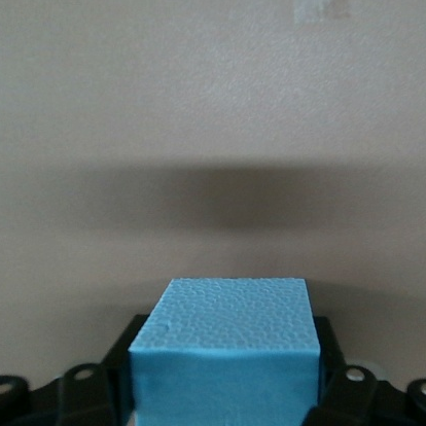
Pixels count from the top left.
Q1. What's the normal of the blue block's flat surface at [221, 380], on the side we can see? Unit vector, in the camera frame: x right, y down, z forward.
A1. (-0.10, 0.21, -0.97)

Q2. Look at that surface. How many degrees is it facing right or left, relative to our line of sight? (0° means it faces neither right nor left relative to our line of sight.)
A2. left by 5°

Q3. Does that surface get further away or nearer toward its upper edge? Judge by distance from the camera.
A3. nearer

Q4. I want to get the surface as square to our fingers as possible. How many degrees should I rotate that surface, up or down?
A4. turn it up by 3°

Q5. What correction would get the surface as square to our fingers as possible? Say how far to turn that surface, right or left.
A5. turn it left by 1°

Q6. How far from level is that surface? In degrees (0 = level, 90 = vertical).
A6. 2°

